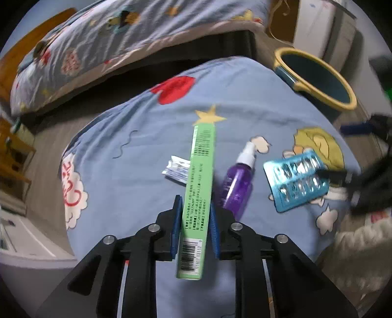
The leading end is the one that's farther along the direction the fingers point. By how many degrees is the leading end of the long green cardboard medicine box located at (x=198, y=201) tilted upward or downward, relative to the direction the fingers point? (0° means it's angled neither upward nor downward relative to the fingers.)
upward by 52 deg

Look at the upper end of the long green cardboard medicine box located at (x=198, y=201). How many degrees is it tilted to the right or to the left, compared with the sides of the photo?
to the right by 6 deg

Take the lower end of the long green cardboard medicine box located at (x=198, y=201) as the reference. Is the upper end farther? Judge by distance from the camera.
yes

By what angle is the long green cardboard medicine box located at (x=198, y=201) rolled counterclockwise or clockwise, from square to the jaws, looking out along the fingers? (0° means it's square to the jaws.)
clockwise by 7 deg

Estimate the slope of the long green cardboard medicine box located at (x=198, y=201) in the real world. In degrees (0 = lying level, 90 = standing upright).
1 deg

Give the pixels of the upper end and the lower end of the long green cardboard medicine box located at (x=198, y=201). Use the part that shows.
(x=205, y=121) and (x=189, y=280)

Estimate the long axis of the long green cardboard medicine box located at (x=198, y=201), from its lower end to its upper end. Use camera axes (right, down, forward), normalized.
x=0.10, y=-0.91, z=0.40

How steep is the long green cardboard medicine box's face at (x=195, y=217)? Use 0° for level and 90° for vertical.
8 deg

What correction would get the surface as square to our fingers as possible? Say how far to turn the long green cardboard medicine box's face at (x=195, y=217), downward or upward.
turn it downward by 38 deg

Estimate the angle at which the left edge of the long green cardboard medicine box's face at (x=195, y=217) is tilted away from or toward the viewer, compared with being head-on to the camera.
toward the viewer by 2 deg

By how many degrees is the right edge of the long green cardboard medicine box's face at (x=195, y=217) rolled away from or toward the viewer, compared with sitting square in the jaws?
away from the viewer by 1 deg

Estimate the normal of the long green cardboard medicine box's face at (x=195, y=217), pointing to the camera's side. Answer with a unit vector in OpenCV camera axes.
x=0.03, y=-0.40, z=-0.91

